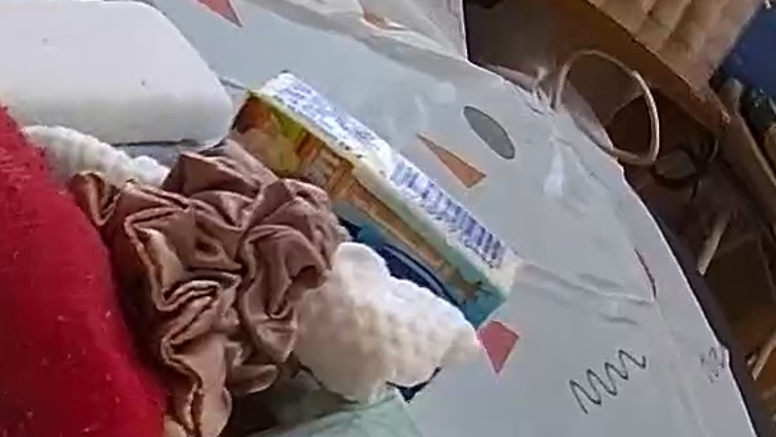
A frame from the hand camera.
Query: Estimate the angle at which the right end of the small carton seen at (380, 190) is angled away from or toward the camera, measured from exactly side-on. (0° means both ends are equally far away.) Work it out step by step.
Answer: Ends: right (502, 304); left (248, 88)
Axis, left to right (right, down, forward): x=0.78, y=0.63, z=-0.02
Result: 3° toward.
